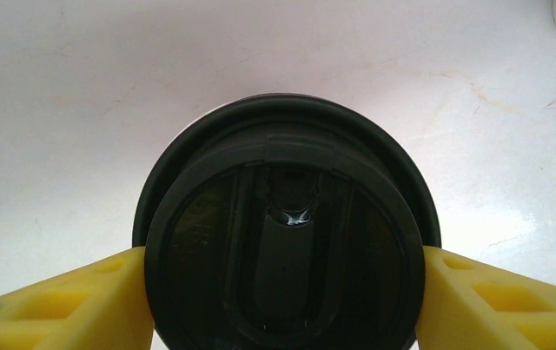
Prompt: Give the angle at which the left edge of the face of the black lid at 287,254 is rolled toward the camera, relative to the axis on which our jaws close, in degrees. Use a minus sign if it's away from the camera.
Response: 0

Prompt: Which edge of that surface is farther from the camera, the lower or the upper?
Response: The lower edge

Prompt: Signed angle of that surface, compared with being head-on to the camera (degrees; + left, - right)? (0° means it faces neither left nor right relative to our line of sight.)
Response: 0

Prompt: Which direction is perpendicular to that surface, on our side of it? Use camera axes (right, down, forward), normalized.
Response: (-0.02, 0.19, -0.98)

